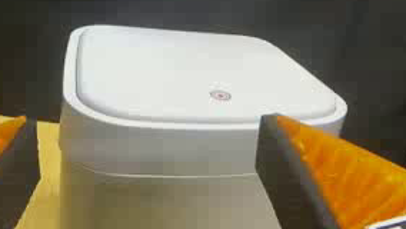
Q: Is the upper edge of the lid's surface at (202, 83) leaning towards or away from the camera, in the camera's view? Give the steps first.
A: Normal (right, down, forward): x=0.20, y=-0.86, z=-0.46
Result: away
